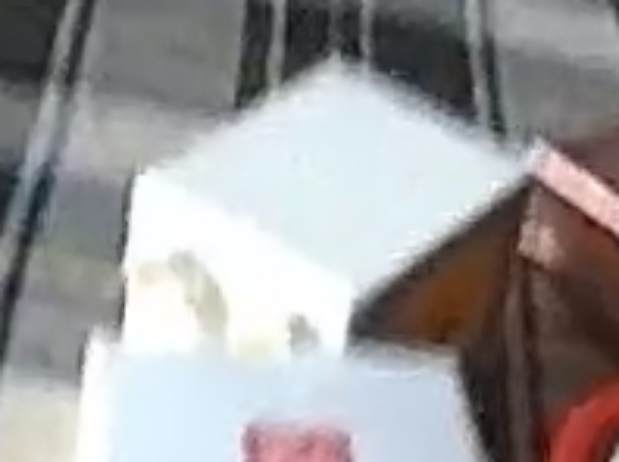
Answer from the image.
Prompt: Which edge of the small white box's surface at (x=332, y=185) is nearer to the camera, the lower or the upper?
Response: Lower.

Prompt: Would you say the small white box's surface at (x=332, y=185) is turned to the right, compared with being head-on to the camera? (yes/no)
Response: Yes.

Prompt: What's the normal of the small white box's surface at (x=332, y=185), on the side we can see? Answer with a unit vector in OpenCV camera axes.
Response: [0.13, -0.78, -0.61]

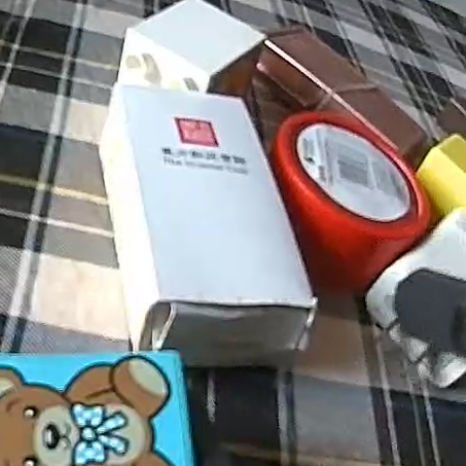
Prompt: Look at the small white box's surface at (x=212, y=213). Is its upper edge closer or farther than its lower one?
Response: Farther.

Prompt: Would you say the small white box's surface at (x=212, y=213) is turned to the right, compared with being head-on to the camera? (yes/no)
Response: Yes.

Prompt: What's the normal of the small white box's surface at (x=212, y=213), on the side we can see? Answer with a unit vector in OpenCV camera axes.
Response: [0.37, -0.65, -0.66]

